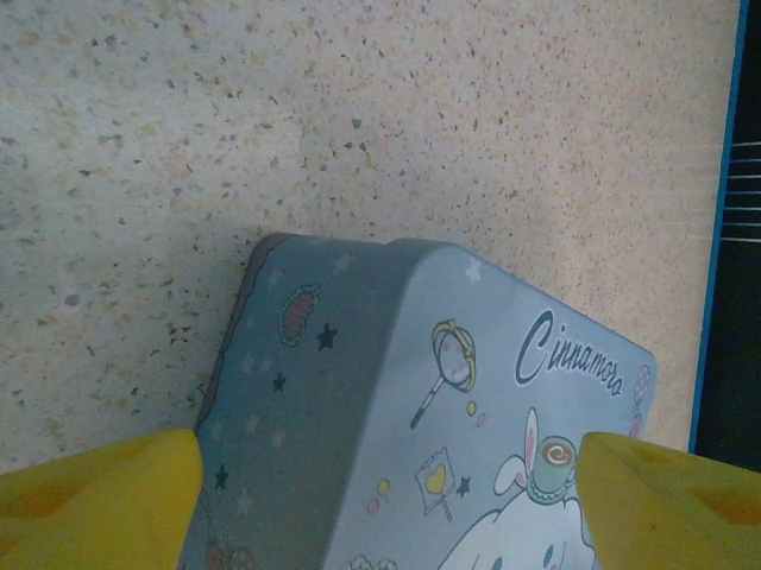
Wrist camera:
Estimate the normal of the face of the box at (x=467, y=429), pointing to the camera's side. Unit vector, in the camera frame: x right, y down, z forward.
x=0.66, y=0.15, z=-0.74
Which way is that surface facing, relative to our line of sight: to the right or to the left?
Right.
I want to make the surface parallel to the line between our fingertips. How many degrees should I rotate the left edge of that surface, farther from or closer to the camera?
Turn it farther from the camera by 42°.
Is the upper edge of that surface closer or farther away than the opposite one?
Closer.
